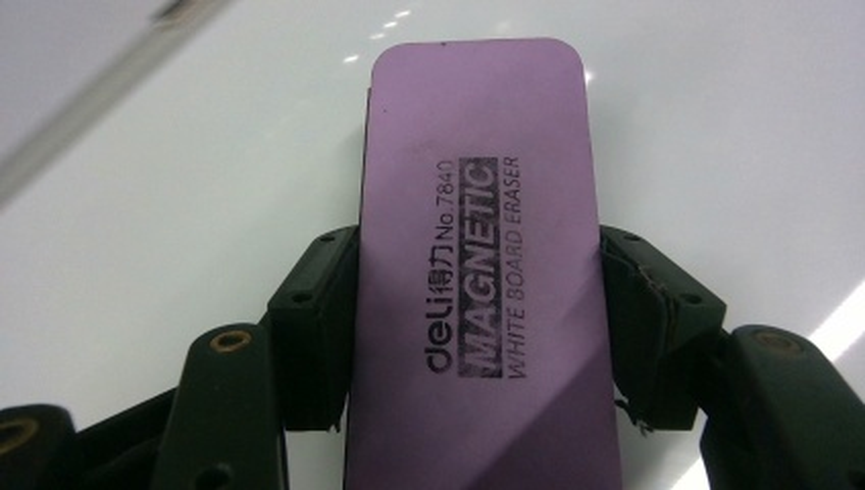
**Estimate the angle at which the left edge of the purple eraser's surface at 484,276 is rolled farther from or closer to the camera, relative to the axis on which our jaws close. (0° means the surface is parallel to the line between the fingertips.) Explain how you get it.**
Normal (right, down, forward): [-0.07, -0.27, -0.96]
Line between the fingertips: [1.00, 0.00, 0.00]
Result: Farther by 4 degrees

